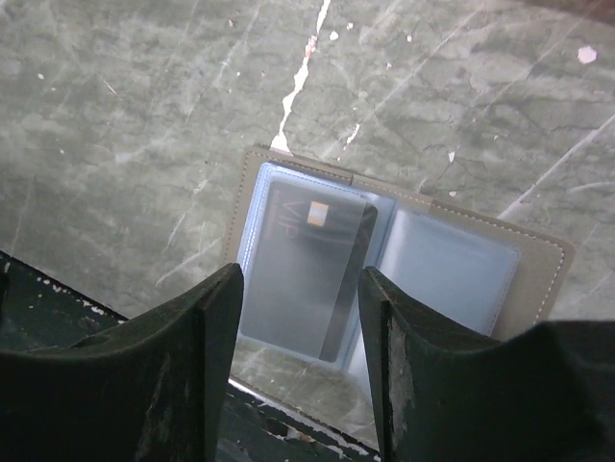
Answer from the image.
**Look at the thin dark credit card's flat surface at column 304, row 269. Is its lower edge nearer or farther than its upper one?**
farther

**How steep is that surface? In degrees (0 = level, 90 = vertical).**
1°

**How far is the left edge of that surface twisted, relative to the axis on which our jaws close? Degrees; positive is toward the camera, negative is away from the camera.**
-14

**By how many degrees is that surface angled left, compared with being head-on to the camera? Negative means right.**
16

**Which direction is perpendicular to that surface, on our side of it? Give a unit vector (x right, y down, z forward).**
(-0.25, 0.15, -0.96)

